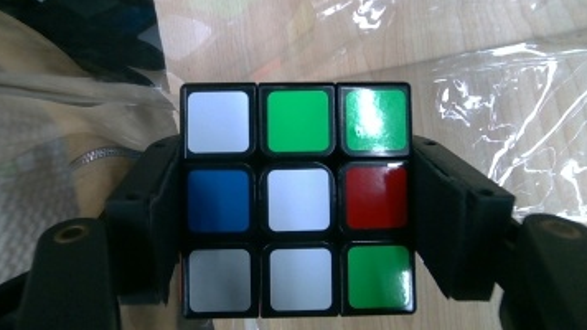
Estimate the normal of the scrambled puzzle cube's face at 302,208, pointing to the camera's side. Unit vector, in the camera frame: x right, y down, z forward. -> x=0.09, y=0.02, z=-1.00
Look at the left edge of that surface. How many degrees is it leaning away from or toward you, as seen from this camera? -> toward me by 7°
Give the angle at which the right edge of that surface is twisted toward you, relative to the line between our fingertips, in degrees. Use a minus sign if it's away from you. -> 0
